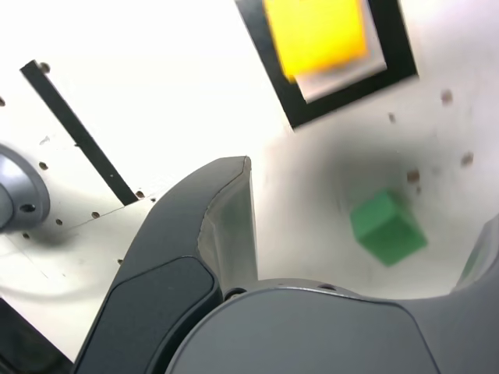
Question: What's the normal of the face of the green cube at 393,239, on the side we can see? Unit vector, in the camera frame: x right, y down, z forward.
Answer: [-0.13, 0.45, -0.88]

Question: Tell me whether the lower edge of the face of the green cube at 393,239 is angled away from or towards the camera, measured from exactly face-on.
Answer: Away.

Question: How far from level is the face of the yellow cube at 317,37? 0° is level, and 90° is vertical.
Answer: 0 deg.

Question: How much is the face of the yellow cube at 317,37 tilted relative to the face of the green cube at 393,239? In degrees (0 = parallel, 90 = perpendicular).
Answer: 1 deg.

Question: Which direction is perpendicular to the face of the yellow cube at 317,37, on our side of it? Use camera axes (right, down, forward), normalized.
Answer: [-0.14, 0.47, -0.87]

